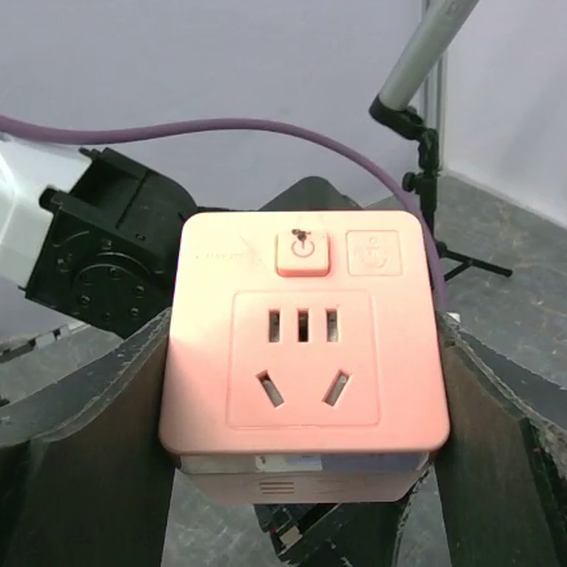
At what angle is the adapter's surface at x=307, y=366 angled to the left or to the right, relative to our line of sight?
0 deg.
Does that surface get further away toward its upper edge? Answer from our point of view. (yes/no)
Yes.
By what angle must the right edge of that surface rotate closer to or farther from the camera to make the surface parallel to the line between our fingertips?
Turn it closer to the camera by 1 deg.
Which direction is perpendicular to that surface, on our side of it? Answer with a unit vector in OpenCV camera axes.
[-0.04, -0.36, -0.93]
